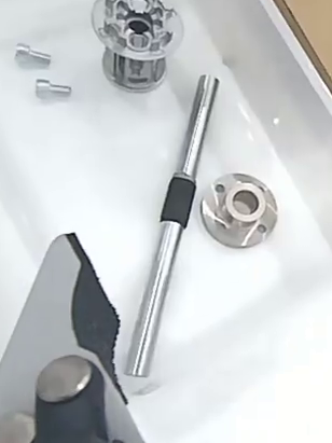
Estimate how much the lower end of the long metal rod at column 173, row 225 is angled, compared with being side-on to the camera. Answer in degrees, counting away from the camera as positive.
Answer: -16
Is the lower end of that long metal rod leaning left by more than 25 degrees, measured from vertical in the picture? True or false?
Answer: False.
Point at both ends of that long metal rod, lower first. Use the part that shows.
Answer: column 132, row 390 and column 211, row 76
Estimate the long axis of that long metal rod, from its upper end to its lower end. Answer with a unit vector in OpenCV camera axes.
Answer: [-0.21, 0.94, -0.25]
